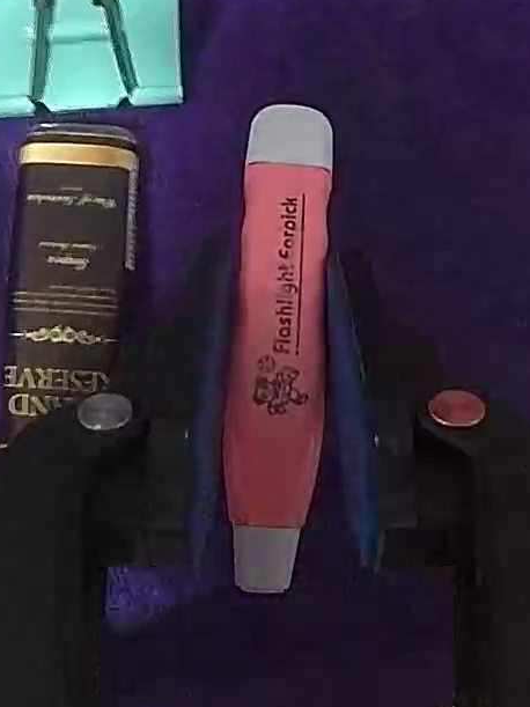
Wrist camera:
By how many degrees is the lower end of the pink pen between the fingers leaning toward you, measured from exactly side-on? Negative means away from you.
7
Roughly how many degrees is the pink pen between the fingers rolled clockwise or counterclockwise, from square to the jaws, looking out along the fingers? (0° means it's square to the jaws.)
4° clockwise
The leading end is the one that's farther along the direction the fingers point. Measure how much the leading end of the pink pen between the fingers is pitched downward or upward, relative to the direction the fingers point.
47° upward
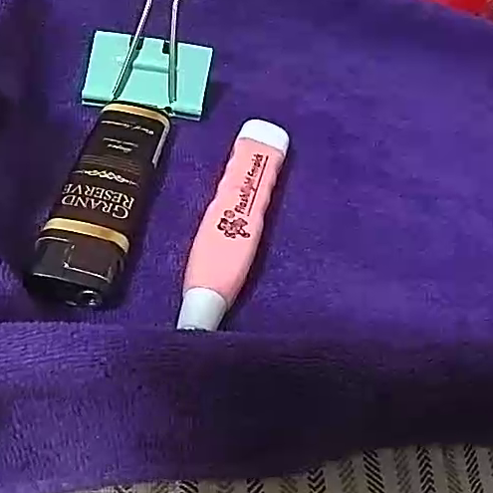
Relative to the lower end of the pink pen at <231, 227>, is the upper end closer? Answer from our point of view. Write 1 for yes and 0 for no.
0
